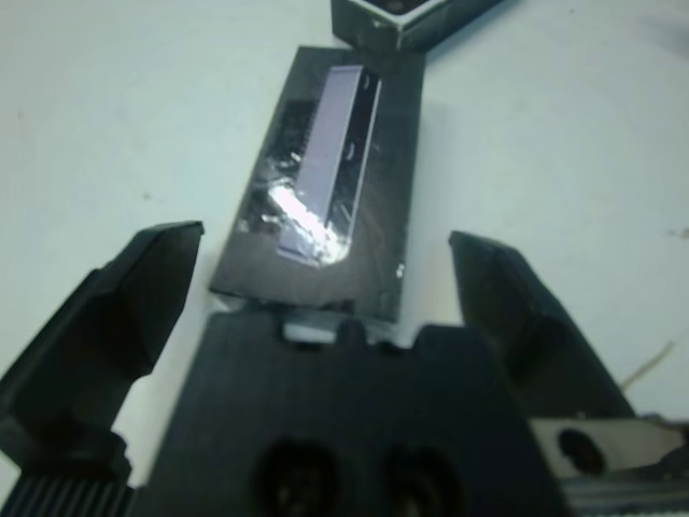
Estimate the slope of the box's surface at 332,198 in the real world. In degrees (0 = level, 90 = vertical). 1 deg
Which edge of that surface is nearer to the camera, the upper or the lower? the lower edge
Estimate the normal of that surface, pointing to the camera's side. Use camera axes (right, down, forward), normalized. x=0.00, y=-0.40, z=-0.92
